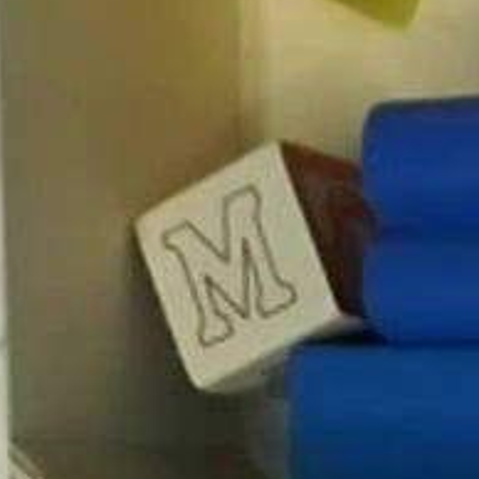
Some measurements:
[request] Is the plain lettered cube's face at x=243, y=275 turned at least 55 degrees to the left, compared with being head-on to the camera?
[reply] nope
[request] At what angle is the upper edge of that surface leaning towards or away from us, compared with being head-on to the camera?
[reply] away by 7 degrees
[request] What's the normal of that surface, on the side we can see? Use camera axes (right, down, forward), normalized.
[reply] x=-0.57, y=-0.12, z=-0.81
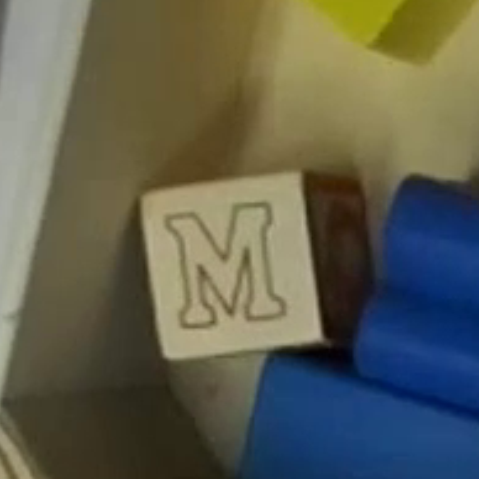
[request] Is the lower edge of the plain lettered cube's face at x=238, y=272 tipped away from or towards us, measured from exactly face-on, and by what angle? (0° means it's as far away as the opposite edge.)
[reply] towards by 1 degree
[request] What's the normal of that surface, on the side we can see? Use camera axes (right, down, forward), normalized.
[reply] x=-0.40, y=-0.03, z=-0.92
